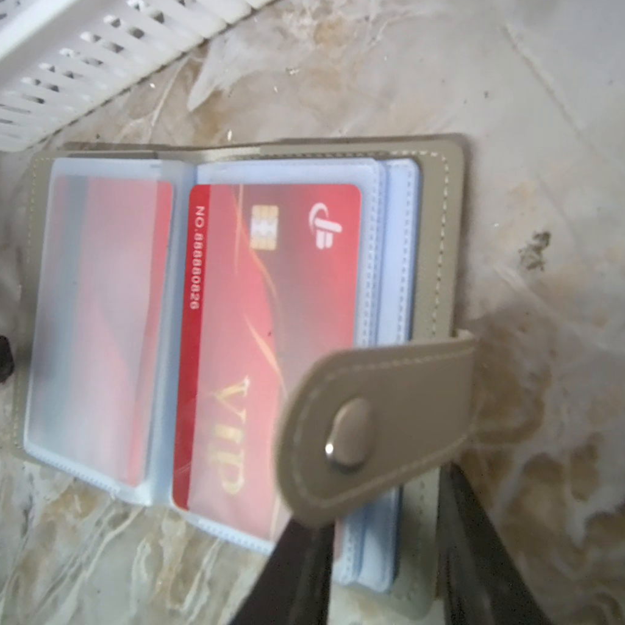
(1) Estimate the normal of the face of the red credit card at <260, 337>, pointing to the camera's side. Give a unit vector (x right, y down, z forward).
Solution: [-0.52, 0.08, -0.85]
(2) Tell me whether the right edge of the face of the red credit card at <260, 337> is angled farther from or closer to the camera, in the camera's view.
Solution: closer to the camera
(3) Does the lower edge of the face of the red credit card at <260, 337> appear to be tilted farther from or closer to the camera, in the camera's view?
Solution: farther from the camera
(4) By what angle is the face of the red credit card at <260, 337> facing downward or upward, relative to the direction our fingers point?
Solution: upward by 28°
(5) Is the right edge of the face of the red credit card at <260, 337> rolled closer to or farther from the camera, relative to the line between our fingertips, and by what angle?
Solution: closer to the camera by 21°
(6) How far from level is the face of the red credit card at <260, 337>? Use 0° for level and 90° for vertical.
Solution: 1°
